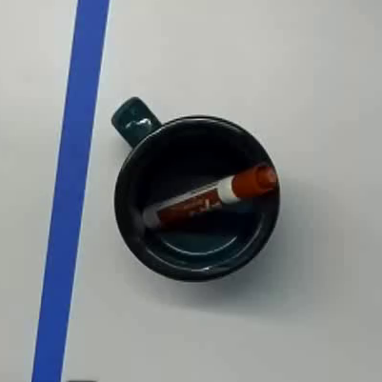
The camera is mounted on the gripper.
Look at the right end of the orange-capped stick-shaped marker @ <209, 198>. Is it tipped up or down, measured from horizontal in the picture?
up
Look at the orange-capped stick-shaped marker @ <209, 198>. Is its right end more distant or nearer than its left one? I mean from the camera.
nearer
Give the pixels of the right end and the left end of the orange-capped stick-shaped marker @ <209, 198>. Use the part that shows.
<276, 173> and <144, 222>
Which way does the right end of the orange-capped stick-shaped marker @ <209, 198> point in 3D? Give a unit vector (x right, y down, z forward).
(0.75, -0.28, -0.60)
